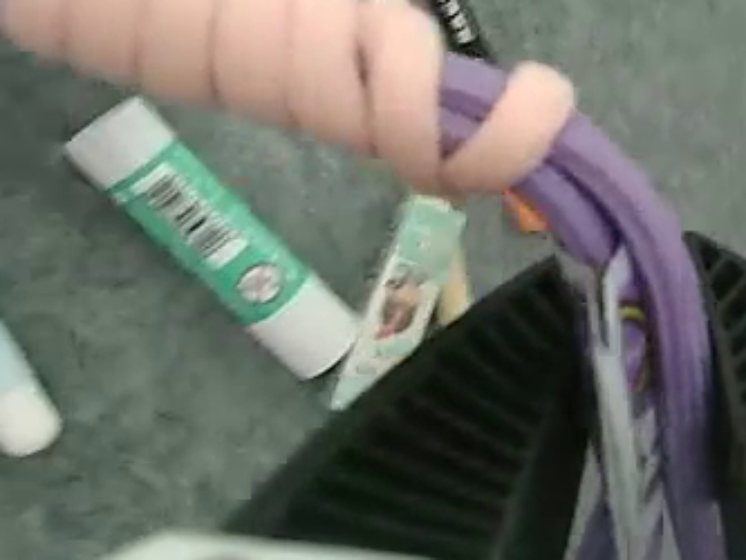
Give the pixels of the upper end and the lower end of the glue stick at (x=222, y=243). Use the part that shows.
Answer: (x=97, y=118) and (x=339, y=359)
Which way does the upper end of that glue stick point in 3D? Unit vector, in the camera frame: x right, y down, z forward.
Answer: x=-0.62, y=-0.69, z=-0.36
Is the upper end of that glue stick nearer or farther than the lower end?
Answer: Nearer.
